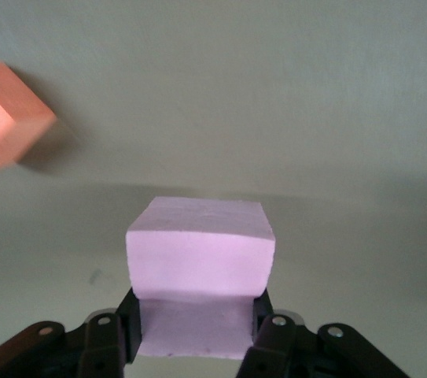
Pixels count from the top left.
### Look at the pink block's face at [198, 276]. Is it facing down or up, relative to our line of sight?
down

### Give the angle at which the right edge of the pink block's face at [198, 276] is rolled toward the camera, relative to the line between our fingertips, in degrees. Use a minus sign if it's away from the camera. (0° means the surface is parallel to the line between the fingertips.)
0

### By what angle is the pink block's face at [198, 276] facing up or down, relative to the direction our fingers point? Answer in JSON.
{"direction": "down", "degrees": 13}

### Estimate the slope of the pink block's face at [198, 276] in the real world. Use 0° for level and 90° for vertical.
3°

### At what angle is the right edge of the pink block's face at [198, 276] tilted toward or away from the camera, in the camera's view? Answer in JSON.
{"direction": "toward", "degrees": 3}

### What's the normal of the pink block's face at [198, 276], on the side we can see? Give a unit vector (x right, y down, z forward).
(-0.01, 0.30, -0.96)

